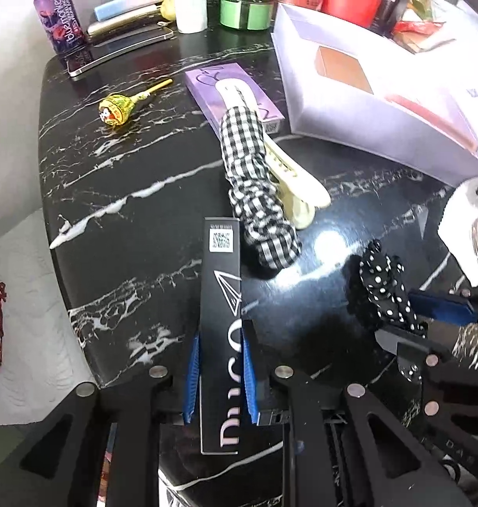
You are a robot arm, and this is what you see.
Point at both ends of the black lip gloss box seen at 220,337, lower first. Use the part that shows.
217,454 and 222,218
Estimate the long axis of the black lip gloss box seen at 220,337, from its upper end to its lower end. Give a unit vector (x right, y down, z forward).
x=0.00, y=0.96, z=-0.28
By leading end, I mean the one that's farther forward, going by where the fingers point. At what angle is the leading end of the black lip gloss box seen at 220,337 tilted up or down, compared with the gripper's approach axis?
61° up
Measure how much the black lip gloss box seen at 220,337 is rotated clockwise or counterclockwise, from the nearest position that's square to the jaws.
1° clockwise
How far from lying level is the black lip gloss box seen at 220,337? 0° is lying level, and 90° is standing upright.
1°
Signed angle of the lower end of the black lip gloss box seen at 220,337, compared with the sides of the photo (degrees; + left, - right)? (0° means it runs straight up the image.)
1
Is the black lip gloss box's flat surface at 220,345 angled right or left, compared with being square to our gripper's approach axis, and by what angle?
0°
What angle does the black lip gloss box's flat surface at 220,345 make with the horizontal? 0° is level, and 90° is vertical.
1°
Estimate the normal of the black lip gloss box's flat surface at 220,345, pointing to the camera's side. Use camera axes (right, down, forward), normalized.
x=0.10, y=-0.28, z=-0.95
